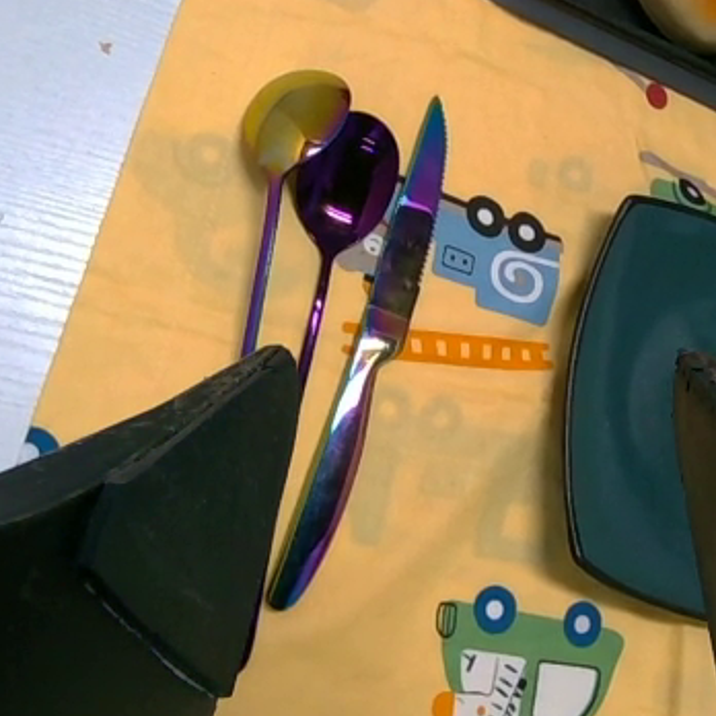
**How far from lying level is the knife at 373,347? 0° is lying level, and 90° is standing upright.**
0 degrees

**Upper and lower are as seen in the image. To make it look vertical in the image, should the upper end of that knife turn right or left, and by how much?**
turn it 18 degrees left

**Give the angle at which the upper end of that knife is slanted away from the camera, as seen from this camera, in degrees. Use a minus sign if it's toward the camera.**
15

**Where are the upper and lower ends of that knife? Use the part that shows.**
452,102 and 289,612

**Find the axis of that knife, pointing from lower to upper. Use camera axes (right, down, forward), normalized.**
(0.29, -0.93, 0.22)

